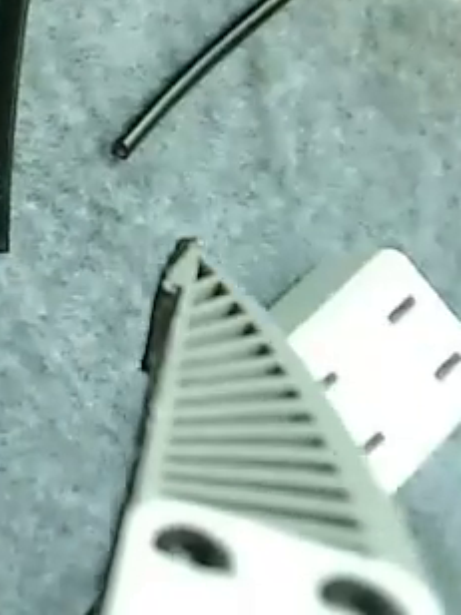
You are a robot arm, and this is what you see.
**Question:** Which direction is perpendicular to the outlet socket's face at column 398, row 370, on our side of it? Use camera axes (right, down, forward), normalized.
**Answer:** [0.65, 0.06, -0.75]

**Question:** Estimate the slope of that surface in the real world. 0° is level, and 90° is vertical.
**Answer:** 3°

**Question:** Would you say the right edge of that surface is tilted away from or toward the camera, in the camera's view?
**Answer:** away from the camera

